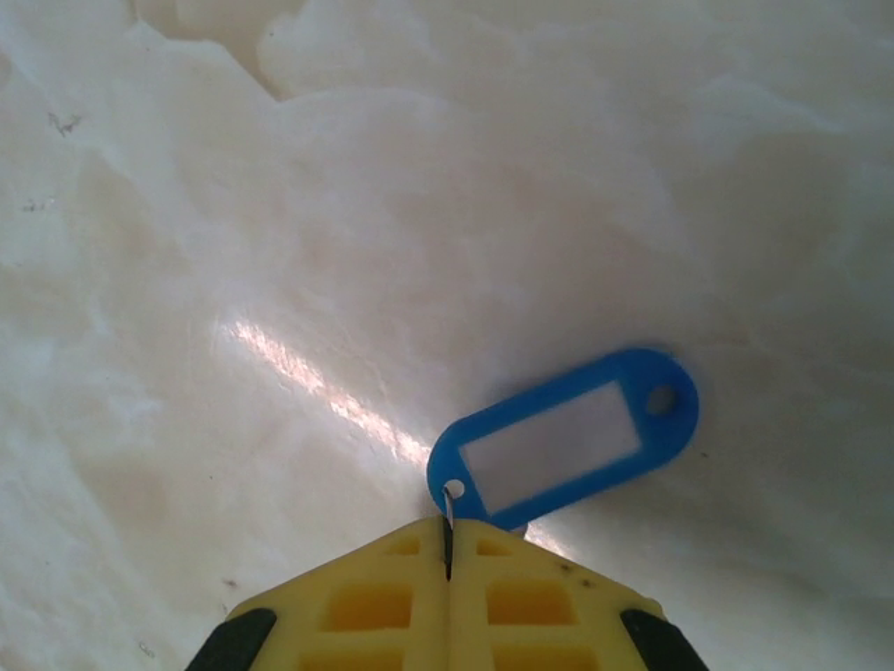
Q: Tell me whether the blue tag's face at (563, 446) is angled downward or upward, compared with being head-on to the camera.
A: down
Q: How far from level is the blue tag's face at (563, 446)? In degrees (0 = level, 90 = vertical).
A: 6°
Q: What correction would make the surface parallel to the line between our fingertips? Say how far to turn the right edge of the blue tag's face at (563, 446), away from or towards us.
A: turn it 11° away from us
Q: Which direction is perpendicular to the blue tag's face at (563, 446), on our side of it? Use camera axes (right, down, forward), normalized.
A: (-0.19, 0.12, -0.97)
